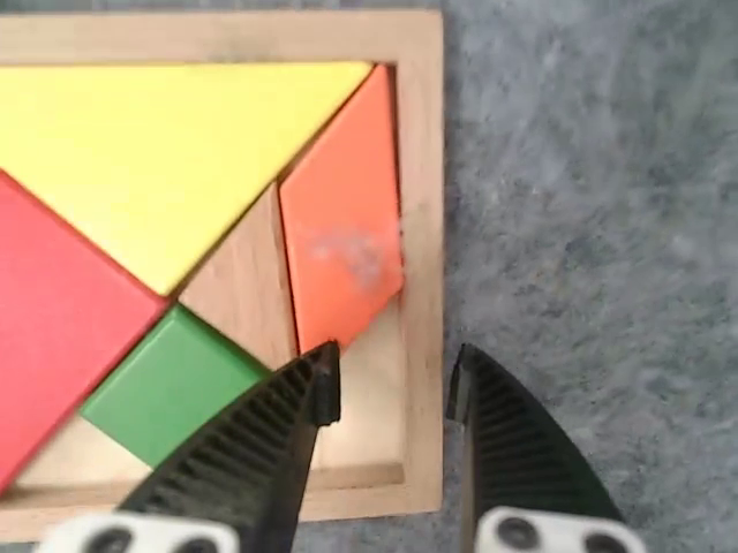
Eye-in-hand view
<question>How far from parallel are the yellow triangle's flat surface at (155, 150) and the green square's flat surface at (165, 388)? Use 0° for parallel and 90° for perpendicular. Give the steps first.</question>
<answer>Normal (right, down, forward): [0.06, 0.24, -0.97]
Other normal: [0.06, 0.21, -0.98]
Result: 2°</answer>
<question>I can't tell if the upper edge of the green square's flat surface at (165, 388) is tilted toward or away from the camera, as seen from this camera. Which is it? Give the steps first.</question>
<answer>Normal (right, down, forward): [0.06, 0.21, -0.98]
Result: toward</answer>
